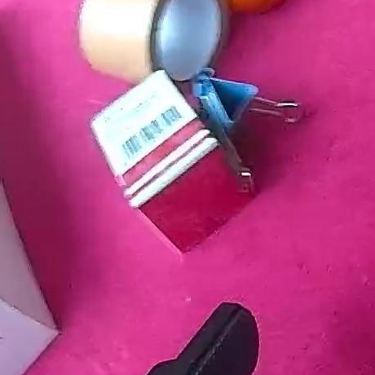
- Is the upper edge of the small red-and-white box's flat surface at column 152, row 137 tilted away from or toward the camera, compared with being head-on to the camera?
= Away from the camera.
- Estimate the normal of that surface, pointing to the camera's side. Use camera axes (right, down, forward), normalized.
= x=-0.44, y=-0.49, z=-0.75
